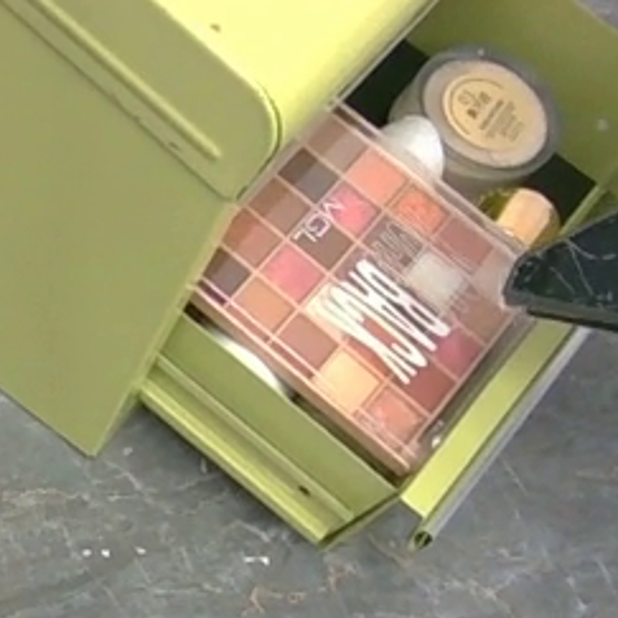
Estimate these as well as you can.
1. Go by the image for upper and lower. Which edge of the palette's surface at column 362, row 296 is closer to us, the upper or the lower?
The lower edge
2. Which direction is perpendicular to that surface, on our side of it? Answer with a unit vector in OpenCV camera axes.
x=0.45, y=-0.51, z=-0.74
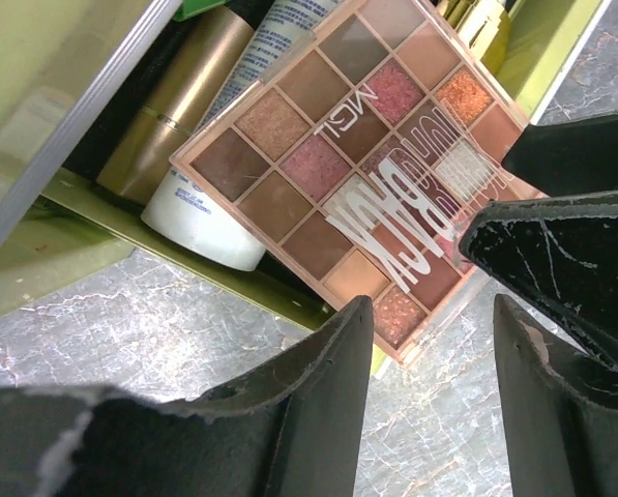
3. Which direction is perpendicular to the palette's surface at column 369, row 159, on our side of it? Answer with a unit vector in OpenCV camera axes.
x=0.02, y=0.05, z=-1.00
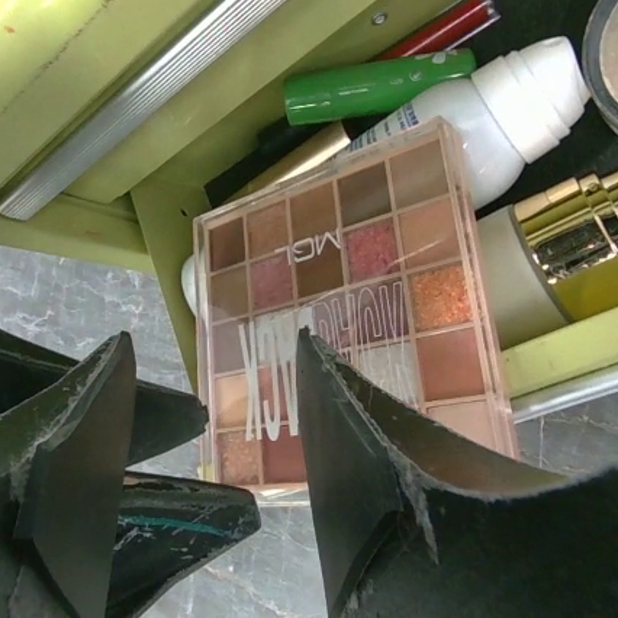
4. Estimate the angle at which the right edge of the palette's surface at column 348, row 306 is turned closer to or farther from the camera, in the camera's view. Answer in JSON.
{"direction": "closer", "degrees": 30}
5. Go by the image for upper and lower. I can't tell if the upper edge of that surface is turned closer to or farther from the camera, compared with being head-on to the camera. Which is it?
Farther
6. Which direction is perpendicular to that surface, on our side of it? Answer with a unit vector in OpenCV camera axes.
x=-0.55, y=-0.17, z=-0.82
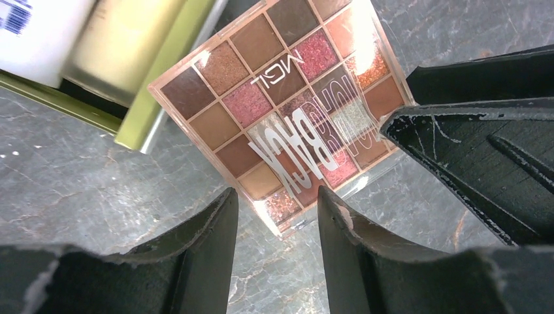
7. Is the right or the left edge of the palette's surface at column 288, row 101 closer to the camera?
The left edge
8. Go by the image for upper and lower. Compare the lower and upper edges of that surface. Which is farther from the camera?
The lower edge
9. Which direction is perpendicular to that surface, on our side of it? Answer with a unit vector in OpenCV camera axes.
x=0.14, y=0.36, z=-0.92
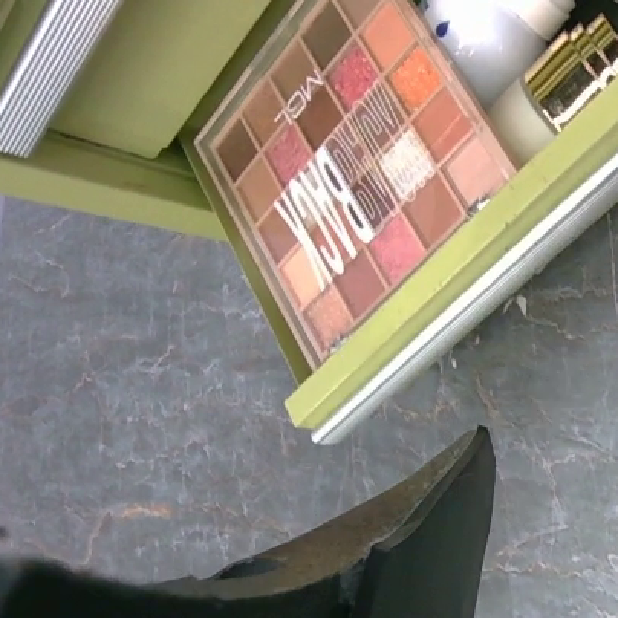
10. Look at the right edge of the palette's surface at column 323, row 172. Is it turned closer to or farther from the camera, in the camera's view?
Closer
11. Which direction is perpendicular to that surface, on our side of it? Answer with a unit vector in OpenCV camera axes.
x=-0.75, y=-0.02, z=-0.66
